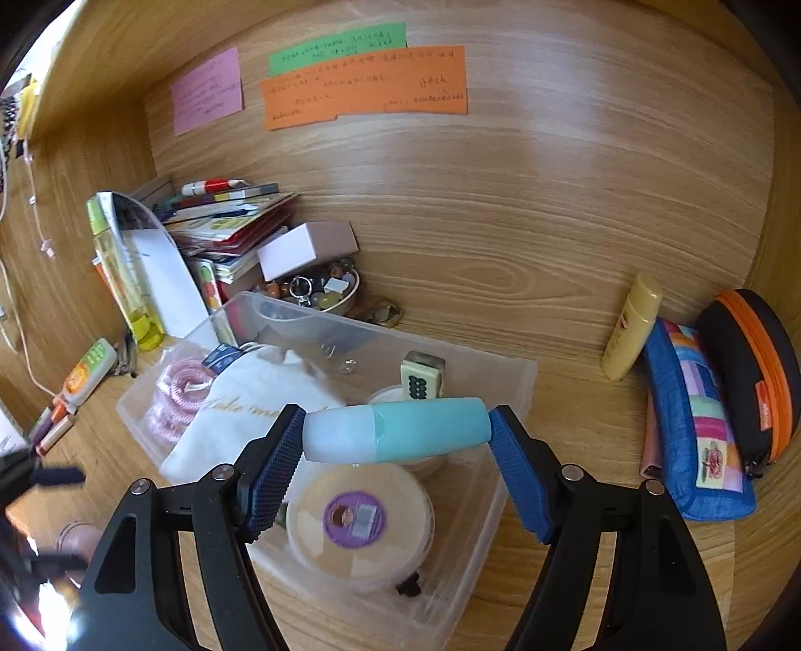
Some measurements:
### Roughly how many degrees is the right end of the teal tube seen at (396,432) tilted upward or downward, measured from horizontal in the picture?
6 degrees upward

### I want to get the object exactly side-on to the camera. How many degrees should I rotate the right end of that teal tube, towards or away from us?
turn it 8 degrees towards us

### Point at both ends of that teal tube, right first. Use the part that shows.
(490,419) and (302,439)

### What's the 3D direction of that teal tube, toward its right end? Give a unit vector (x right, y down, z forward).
(0.98, -0.06, 0.16)

